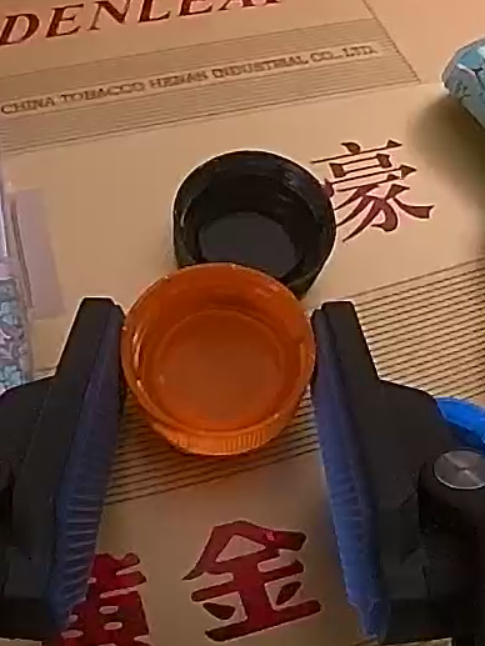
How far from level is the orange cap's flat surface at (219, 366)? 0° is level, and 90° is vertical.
24°
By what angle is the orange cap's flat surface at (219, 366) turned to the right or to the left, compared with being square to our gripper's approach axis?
7° to the right
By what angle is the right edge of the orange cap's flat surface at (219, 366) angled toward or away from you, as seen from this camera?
6° away from me
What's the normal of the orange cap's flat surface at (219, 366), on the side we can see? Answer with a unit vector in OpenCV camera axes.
x=0.14, y=-0.03, z=-0.99
